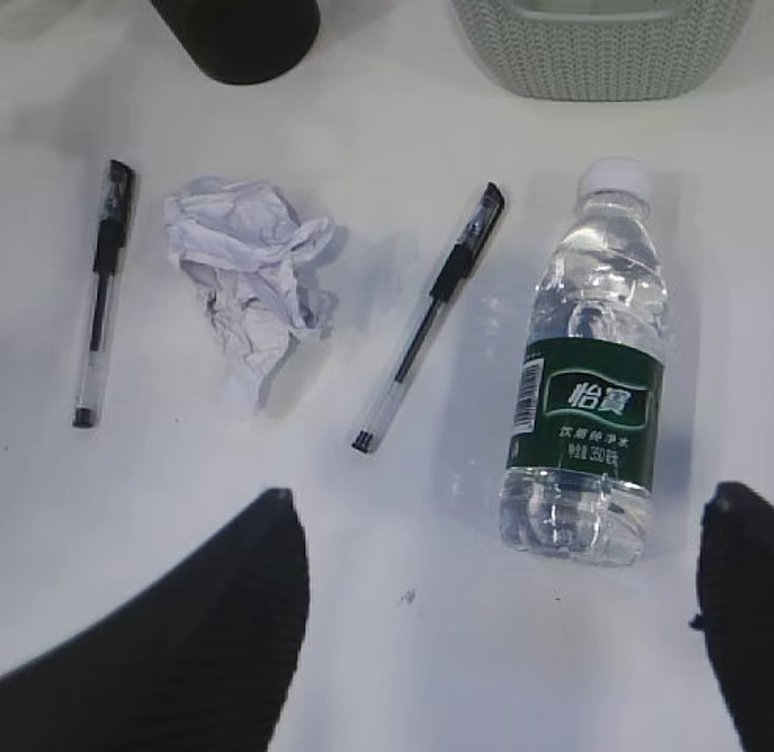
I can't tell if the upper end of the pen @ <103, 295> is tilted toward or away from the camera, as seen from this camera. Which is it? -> Away
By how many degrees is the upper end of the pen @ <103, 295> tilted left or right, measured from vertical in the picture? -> 7 degrees right
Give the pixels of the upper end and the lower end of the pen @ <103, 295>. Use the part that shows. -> <119, 161> and <85, 428>
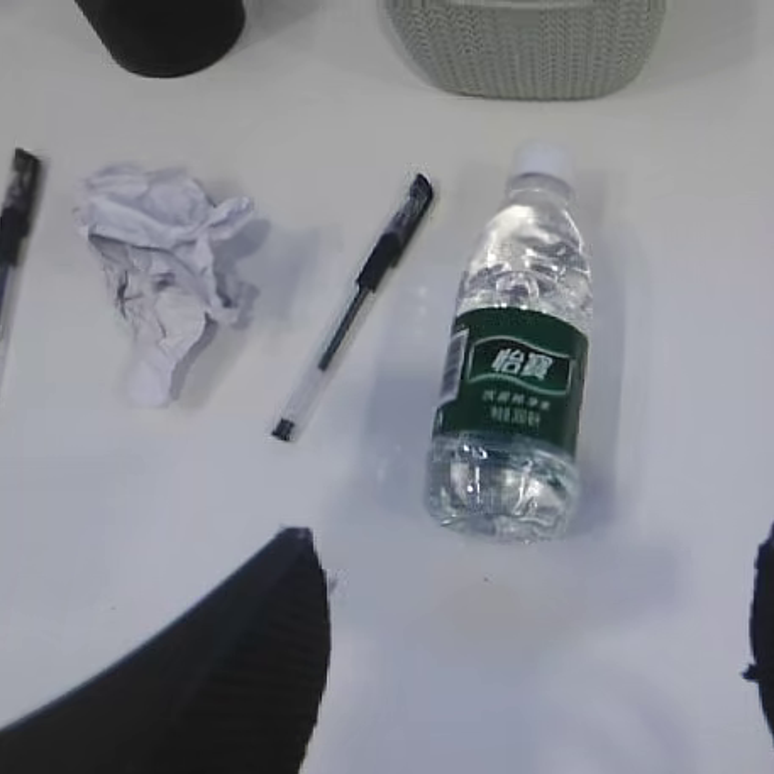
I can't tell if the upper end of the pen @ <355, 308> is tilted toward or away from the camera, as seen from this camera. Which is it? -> Away
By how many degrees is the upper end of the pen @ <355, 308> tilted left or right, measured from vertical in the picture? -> 30 degrees right
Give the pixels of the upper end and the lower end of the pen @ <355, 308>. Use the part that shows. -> <429, 179> and <279, 439>
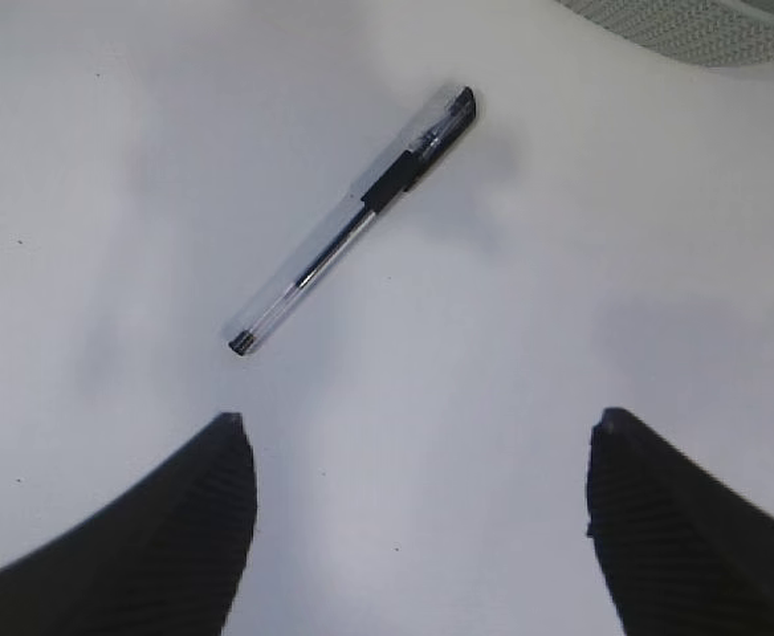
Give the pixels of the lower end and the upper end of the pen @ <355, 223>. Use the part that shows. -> <234, 352> and <475, 93>
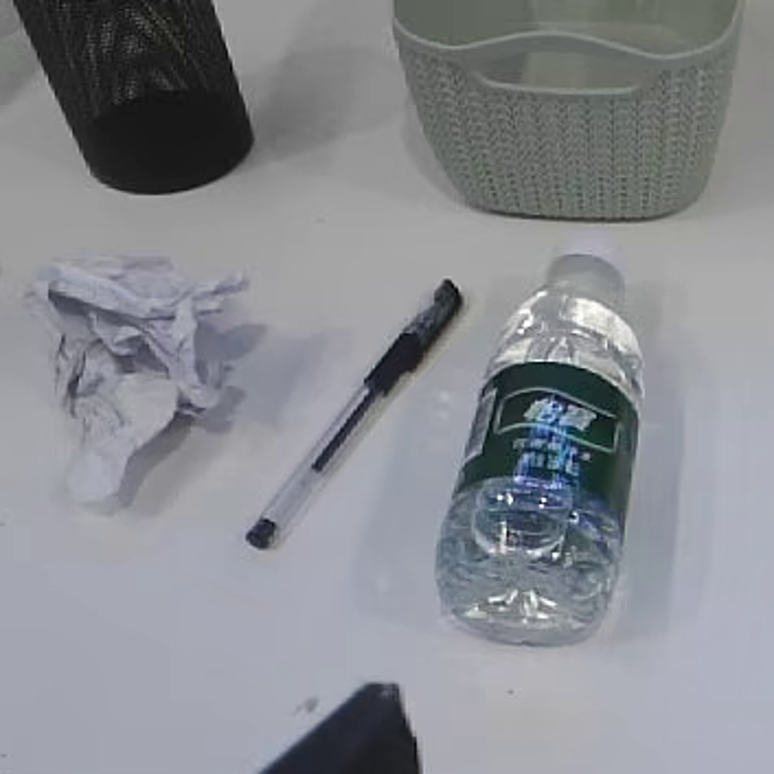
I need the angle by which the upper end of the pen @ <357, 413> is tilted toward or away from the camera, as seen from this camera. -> 26 degrees away
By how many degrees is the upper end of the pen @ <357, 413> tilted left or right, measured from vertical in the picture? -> 38 degrees right
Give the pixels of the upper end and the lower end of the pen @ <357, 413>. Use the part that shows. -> <456, 286> and <254, 545>
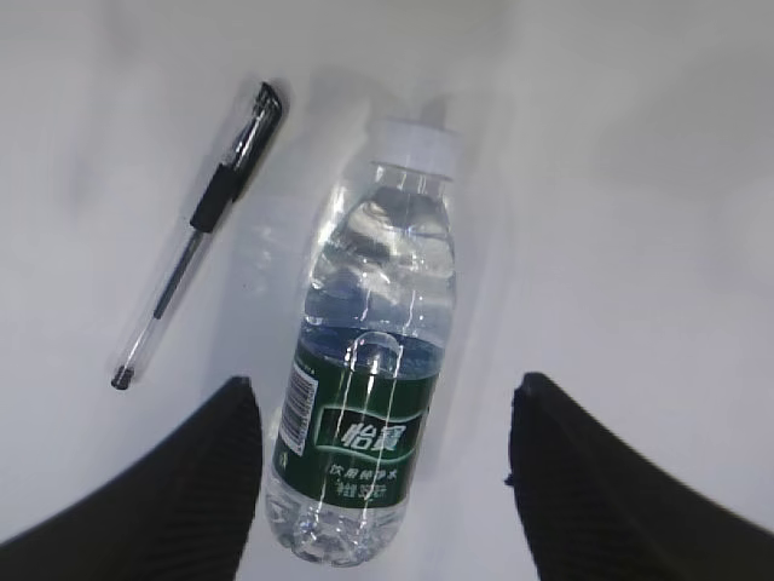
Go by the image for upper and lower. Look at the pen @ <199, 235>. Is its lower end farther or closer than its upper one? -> Farther
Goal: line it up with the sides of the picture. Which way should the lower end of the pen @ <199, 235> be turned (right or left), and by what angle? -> Turn it 29 degrees right
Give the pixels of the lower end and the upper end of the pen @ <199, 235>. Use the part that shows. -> <115, 388> and <277, 90>
